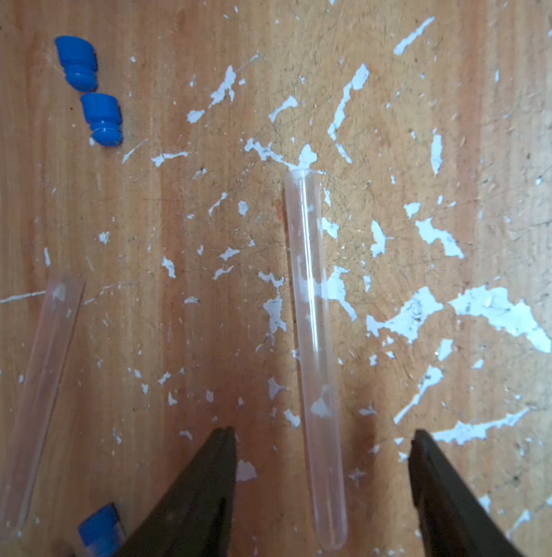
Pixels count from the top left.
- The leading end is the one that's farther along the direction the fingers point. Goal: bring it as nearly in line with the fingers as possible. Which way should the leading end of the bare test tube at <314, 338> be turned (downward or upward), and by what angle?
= Turn it 62° downward.
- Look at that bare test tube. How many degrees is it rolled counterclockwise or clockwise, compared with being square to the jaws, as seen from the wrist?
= 5° counterclockwise.
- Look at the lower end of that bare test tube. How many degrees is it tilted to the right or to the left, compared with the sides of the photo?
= 5° to the right.
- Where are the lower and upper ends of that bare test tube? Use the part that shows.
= <332, 550> and <300, 168>
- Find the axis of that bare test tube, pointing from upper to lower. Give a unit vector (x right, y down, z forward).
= [0.09, 1.00, 0.00]
